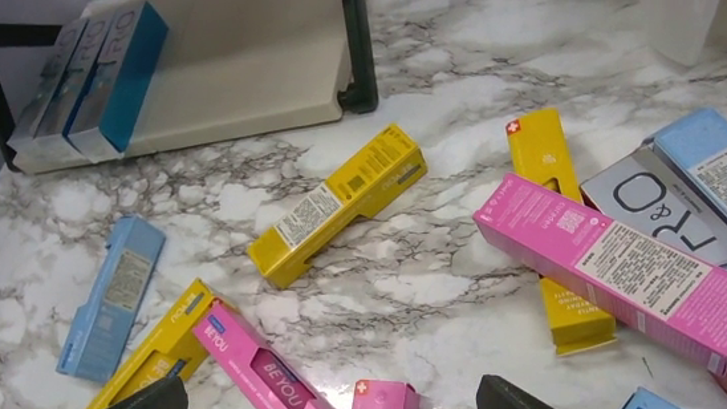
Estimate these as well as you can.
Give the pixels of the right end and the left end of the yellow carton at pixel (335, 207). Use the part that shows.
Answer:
(416, 144) and (257, 268)
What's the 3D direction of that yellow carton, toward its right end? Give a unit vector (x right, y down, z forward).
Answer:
[0.80, -0.60, 0.05]
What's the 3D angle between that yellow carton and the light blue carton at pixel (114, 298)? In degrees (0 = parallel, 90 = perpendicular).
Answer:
42 degrees.
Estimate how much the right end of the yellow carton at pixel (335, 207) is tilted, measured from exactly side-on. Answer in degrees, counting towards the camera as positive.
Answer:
-1
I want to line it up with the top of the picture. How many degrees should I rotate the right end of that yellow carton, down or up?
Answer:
Turn it 38 degrees down.
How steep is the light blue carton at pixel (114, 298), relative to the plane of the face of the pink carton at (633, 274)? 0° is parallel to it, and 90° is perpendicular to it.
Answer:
1 degree.
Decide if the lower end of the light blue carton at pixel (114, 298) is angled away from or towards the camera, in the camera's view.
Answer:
Towards.
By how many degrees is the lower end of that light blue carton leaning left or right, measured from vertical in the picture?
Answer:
22 degrees left.
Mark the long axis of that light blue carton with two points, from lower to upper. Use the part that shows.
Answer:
(82, 378) and (145, 221)
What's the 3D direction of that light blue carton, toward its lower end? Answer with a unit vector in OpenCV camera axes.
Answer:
[-0.26, 0.86, -0.44]
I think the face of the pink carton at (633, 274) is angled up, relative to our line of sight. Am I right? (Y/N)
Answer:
Y
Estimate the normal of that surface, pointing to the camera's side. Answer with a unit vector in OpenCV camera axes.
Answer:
[-0.48, -0.50, -0.72]
